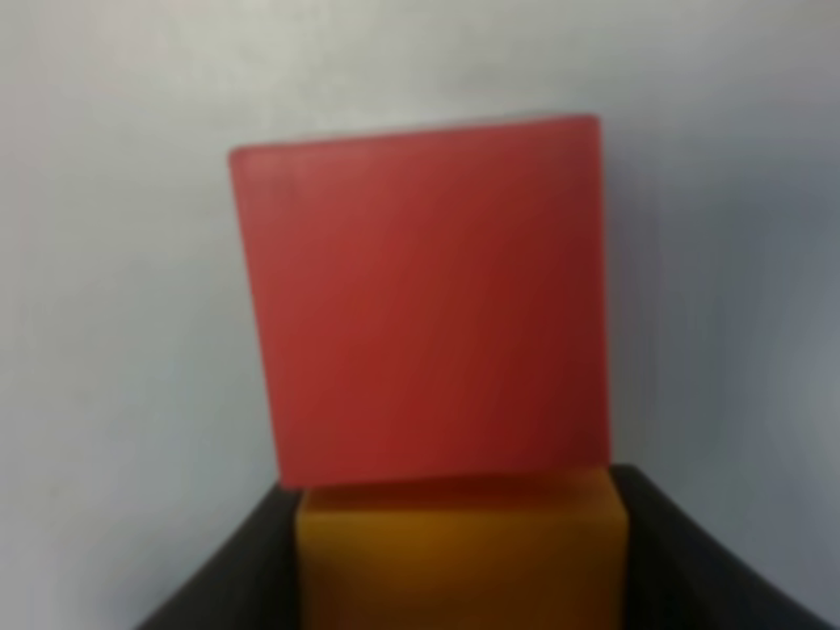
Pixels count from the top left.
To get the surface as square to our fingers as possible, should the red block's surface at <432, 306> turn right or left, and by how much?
turn it 1 deg left

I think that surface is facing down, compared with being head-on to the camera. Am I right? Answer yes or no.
yes

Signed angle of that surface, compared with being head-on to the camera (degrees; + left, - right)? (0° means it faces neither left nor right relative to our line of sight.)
-3

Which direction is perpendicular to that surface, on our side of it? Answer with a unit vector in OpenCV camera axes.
(0.04, 0.19, -0.98)

